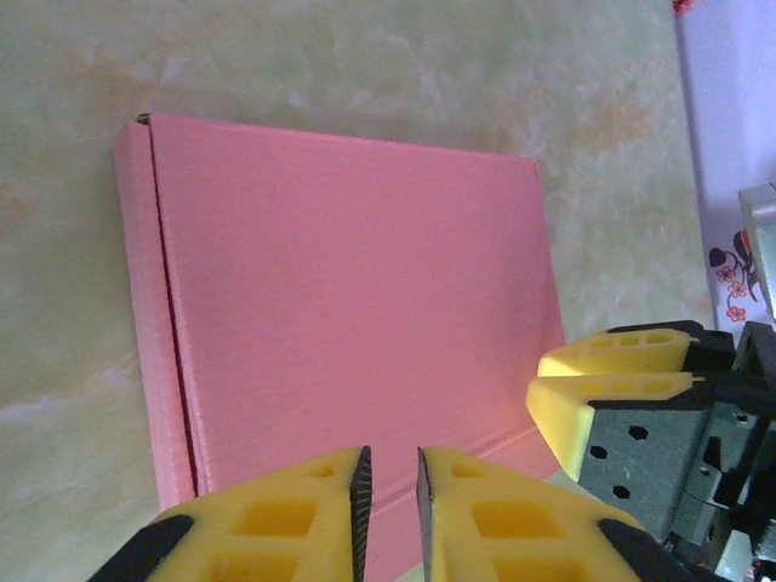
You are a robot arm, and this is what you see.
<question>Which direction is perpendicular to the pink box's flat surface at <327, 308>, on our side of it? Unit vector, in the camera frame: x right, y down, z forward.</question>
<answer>[0.62, -0.02, -0.78]</answer>
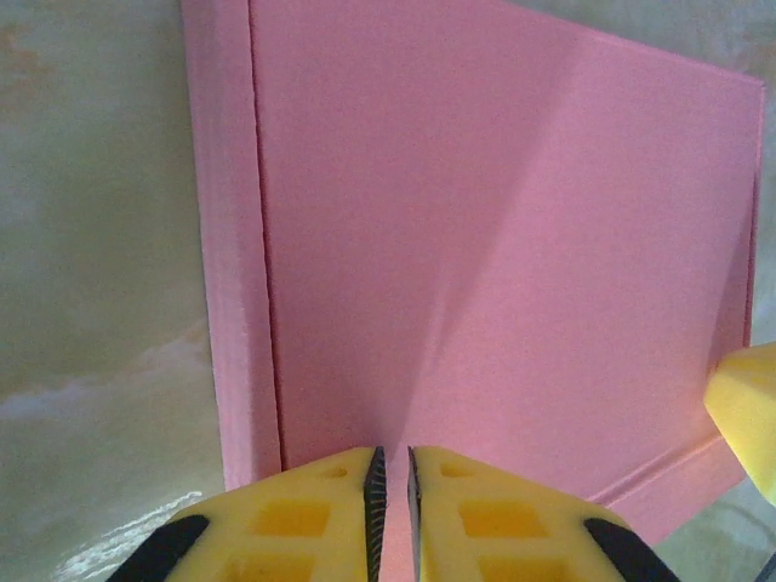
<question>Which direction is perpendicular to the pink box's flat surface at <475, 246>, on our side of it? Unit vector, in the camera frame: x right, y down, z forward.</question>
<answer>[0.51, 0.09, -0.85]</answer>
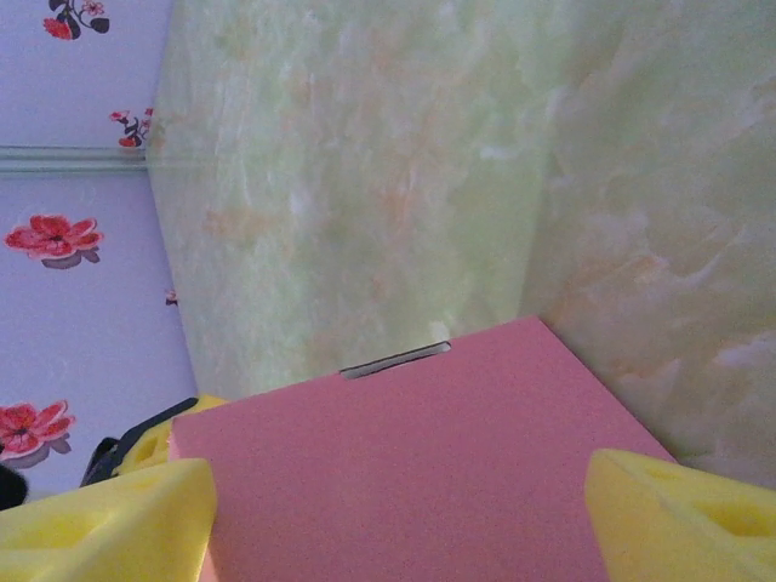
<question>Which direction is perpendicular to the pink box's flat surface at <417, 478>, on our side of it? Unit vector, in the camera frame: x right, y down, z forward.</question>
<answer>[0.14, -0.84, -0.52]</answer>
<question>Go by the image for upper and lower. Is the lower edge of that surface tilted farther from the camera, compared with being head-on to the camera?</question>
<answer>no</answer>
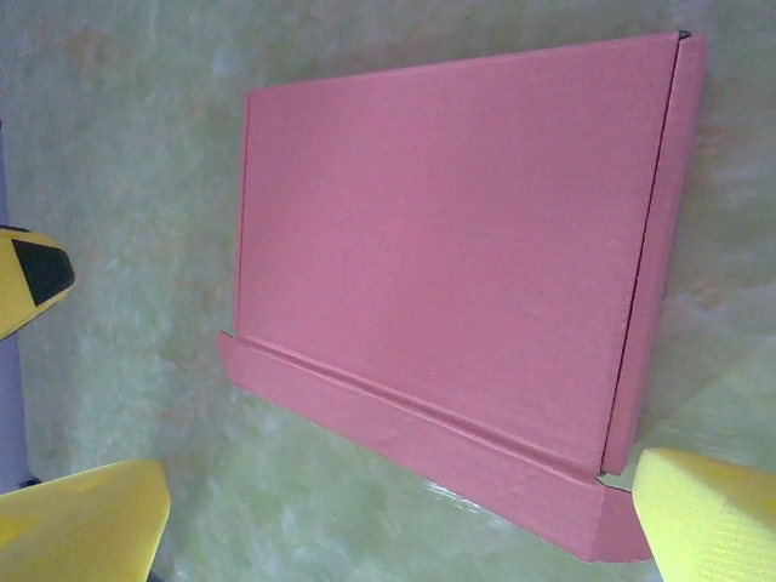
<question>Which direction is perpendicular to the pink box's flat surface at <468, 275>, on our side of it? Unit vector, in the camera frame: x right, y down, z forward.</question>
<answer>[-0.63, 0.04, -0.78]</answer>
